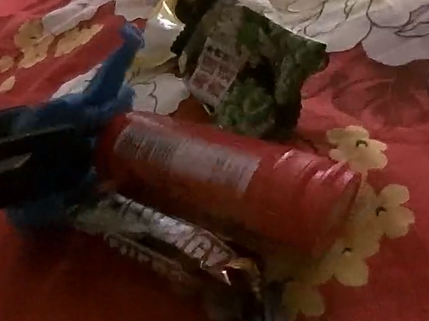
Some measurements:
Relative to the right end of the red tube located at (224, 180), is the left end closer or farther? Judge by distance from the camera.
farther
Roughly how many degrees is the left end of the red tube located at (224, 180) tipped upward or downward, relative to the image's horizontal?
upward by 18°
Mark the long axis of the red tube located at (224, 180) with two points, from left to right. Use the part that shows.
(98, 139) and (349, 222)
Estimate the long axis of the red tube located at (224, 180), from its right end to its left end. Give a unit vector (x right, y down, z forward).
(-0.85, -0.27, 0.45)
